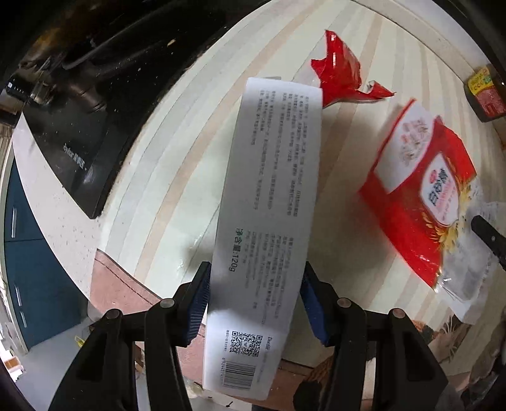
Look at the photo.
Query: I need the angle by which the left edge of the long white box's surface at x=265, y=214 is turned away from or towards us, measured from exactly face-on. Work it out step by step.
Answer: Normal (right, down, forward): [-0.09, -0.08, -0.99]
Result: away from us by 1 deg
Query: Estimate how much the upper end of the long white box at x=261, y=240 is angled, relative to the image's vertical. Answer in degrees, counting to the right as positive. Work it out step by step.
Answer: Ends: upper x=285, y=80; lower x=232, y=397
Result: 9
